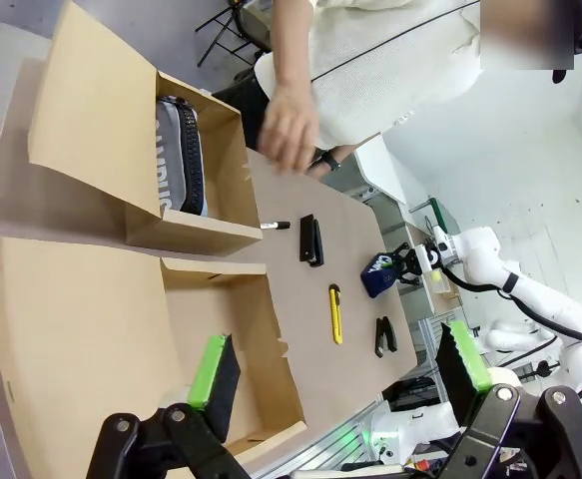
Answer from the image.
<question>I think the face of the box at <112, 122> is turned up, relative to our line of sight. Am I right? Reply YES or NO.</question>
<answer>YES</answer>
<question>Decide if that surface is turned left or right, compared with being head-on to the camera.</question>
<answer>right</answer>
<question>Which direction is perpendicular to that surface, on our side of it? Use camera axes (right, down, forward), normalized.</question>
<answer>(0.92, -0.28, -0.28)</answer>
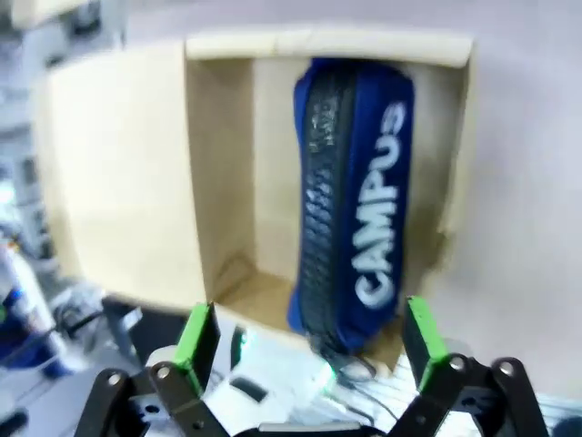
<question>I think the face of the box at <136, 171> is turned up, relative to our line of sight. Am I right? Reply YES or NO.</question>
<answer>NO</answer>
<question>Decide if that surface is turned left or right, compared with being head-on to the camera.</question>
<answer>left</answer>
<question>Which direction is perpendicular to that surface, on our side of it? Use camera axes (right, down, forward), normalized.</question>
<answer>(-0.27, 0.38, -0.89)</answer>
